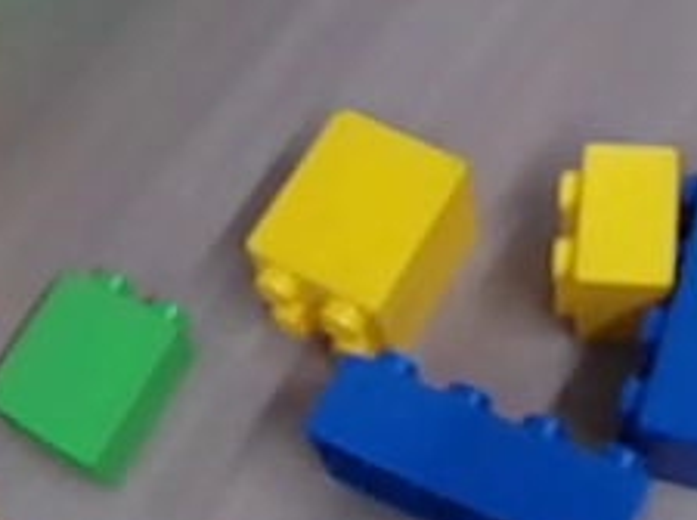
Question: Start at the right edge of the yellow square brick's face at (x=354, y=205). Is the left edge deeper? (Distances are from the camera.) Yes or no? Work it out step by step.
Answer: Normal (right, down, forward): x=-0.15, y=-0.43, z=-0.89
Result: yes

